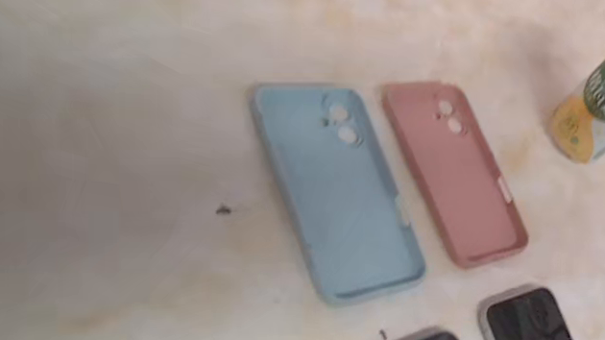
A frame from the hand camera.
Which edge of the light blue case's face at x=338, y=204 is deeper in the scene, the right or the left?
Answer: the right edge
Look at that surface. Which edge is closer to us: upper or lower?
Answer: the lower edge
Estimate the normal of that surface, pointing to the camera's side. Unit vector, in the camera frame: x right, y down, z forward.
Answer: x=0.36, y=-0.50, z=-0.79
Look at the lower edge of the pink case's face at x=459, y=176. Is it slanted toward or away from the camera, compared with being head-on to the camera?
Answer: toward the camera
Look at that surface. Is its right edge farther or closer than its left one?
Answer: farther
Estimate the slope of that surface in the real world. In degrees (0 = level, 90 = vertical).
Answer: 0°
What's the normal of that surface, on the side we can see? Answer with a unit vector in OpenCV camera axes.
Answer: x=0.36, y=-0.50, z=-0.79
